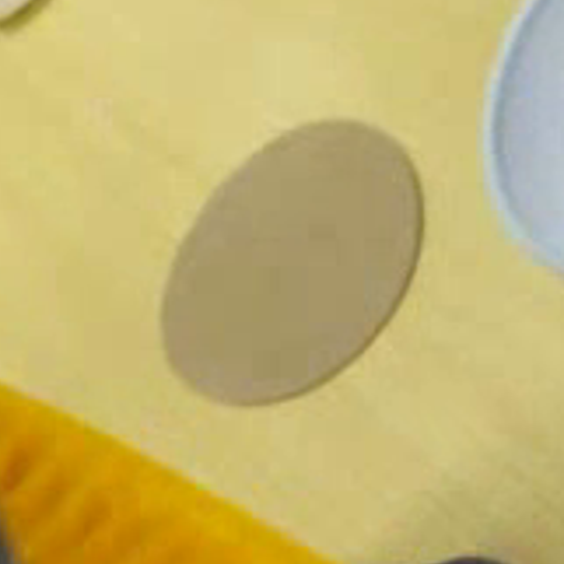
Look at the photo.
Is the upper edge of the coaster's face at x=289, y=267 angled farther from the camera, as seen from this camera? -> Yes.
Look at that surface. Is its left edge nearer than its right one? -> No.
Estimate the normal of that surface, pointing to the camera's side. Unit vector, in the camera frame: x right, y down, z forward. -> [-0.65, -0.44, -0.62]
